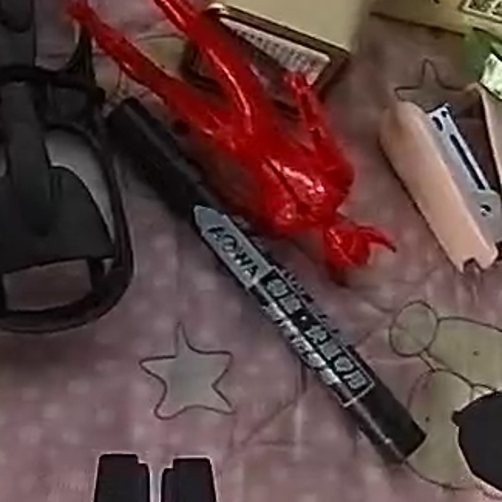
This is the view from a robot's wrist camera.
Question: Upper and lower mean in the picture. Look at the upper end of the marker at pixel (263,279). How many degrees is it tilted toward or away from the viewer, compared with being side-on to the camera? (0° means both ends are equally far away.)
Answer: 1 degree away

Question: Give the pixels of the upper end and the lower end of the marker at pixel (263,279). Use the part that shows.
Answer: (112,107) and (412,452)

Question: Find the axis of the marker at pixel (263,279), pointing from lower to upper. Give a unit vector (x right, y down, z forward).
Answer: [-0.66, -0.75, 0.04]

